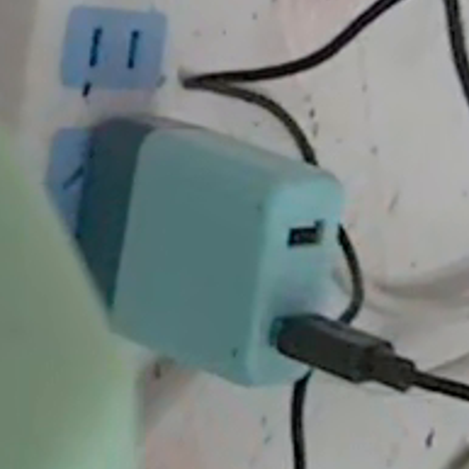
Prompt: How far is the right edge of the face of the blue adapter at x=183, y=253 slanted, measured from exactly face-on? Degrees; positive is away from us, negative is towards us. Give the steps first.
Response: Normal (right, down, forward): (-0.55, 0.06, -0.83)
Result: -35

